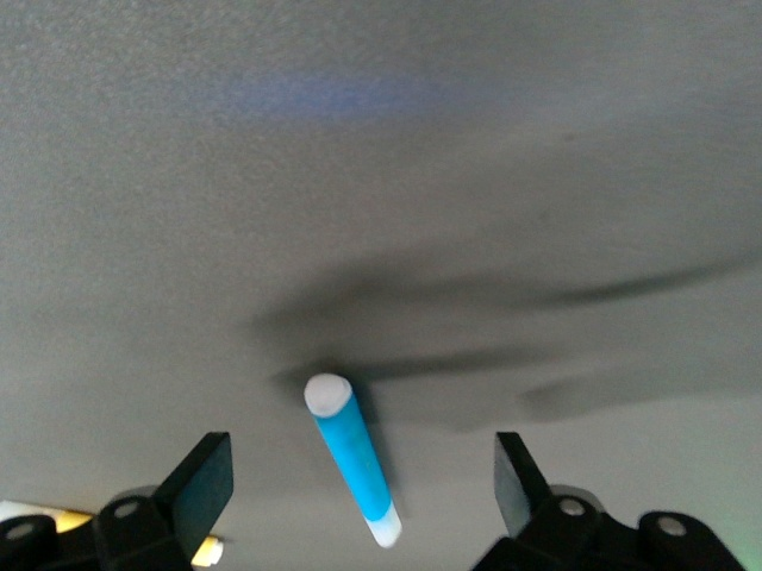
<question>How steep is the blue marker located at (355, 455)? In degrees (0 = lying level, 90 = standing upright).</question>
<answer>2°.</answer>
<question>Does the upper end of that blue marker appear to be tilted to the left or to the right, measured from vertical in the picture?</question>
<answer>To the left.</answer>
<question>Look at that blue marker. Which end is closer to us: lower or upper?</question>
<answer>The upper end.</answer>
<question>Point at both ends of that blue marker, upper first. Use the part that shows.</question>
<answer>(320, 373) and (394, 544)</answer>
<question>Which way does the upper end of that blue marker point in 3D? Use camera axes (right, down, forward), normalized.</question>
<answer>(-0.17, -0.74, -0.65)</answer>
